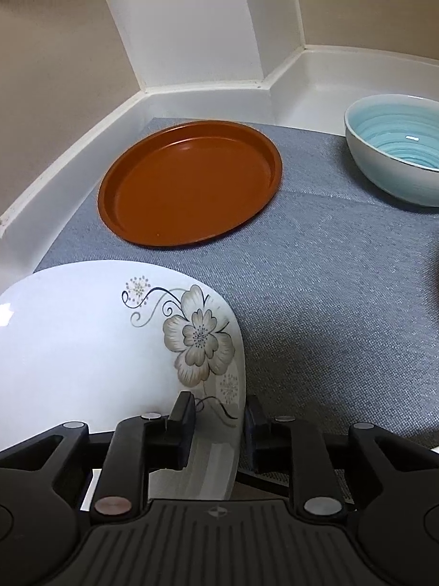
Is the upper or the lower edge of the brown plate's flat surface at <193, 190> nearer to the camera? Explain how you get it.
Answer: Normal (right, down, forward): x=-0.19, y=-0.54, z=-0.82
Result: lower
